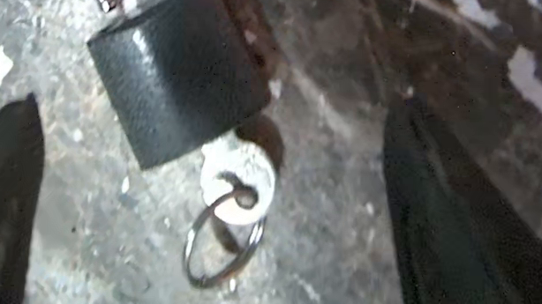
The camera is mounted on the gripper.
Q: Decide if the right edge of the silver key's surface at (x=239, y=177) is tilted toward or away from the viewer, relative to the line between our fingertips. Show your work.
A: Normal (right, down, forward): x=-0.09, y=0.47, z=-0.88
Line between the fingertips: x=0.99, y=-0.03, z=0.10
Result: Toward.
